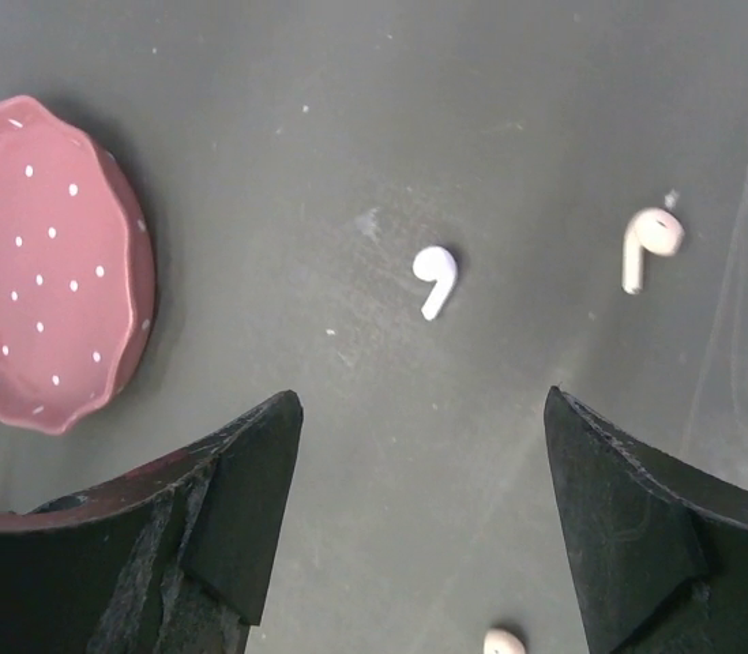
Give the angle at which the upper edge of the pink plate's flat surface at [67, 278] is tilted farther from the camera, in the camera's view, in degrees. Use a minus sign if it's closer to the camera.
-6
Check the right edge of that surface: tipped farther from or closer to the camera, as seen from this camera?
Closer.
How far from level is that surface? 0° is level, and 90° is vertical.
0°.
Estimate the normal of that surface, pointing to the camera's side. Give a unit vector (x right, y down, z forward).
(-0.49, 0.11, -0.86)
